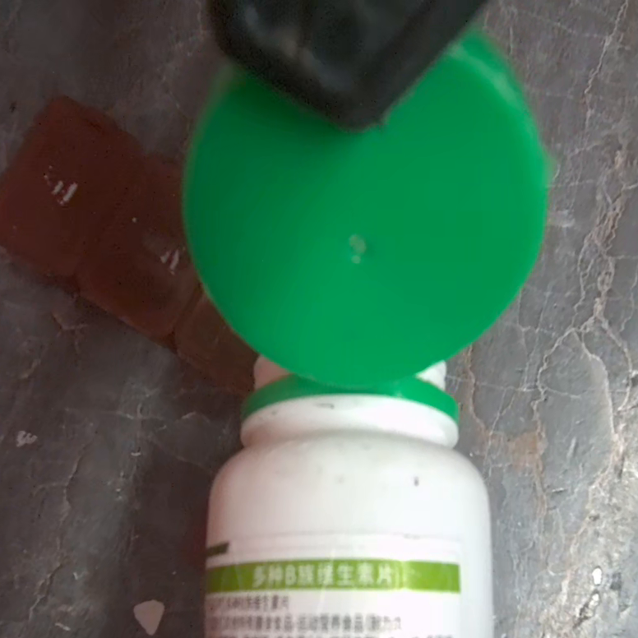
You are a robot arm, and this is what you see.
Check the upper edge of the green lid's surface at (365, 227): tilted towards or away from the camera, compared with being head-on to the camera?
Towards
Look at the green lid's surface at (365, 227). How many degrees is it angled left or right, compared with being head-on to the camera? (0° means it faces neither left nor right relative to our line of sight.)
1 deg left
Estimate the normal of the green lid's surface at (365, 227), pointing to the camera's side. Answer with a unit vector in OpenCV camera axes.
(-0.07, 0.55, -0.83)
